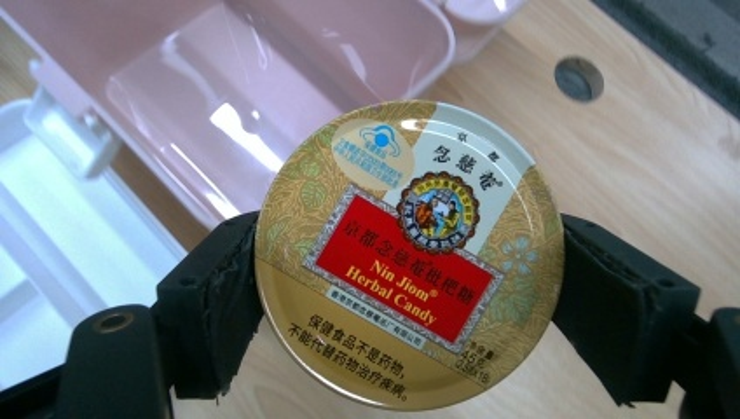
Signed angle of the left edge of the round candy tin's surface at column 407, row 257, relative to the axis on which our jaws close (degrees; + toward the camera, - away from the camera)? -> 1
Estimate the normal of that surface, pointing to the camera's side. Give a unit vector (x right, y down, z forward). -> x=0.03, y=0.00, z=-1.00
